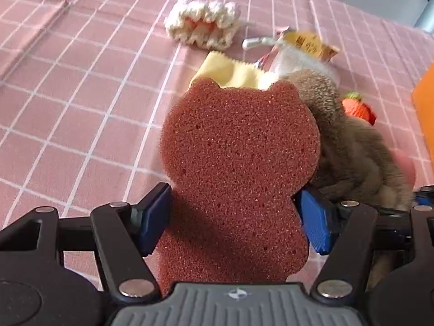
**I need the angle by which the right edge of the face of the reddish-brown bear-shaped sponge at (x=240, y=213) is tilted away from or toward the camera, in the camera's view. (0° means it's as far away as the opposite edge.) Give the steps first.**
Normal (right, down, forward): [-0.12, 0.10, -0.99]
Result: 3° toward

